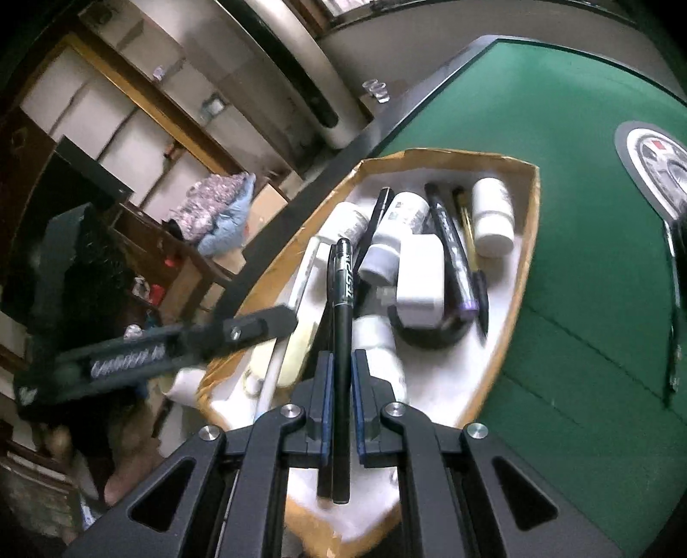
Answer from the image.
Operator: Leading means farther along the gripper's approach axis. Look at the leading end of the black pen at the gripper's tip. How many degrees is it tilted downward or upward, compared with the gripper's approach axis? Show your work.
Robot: Ends: upper 343,237; lower 340,503
Axis, lower to upper (right, down, forward): (0.01, -0.89, 0.45)
Fingers: (-0.01, -0.22, 0.98)
Result: 50 degrees up
